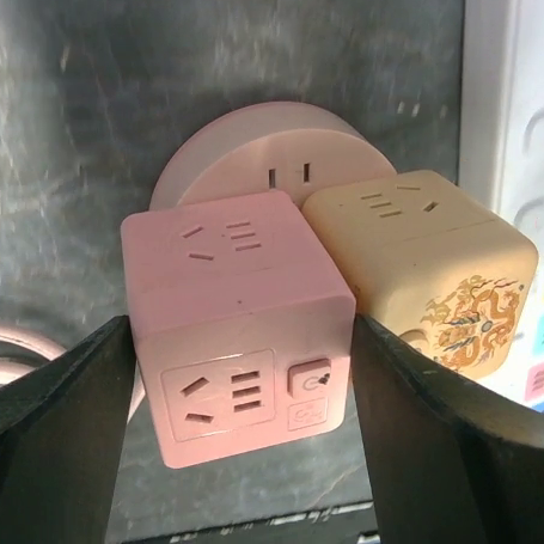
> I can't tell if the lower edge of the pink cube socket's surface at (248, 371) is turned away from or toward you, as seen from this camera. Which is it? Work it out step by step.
Normal (right, down, forward): (0.30, 0.53, -0.79)
Result: away
